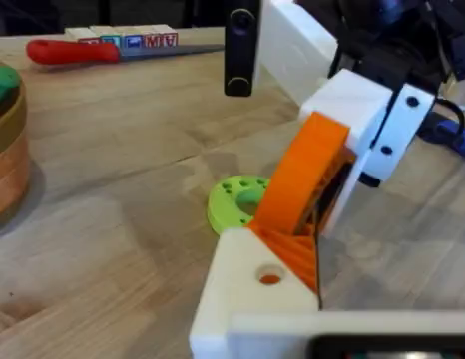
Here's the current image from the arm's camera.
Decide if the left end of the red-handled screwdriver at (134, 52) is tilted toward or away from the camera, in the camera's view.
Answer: Toward.
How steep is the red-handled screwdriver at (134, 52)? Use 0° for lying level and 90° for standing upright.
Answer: 4 deg.
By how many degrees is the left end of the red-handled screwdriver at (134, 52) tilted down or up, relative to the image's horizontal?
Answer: Down by 2 deg.
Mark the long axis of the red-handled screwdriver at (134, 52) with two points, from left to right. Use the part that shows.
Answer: (27, 55) and (223, 49)
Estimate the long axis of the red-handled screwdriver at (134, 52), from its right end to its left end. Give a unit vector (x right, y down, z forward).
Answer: [-0.71, 0.30, -0.64]
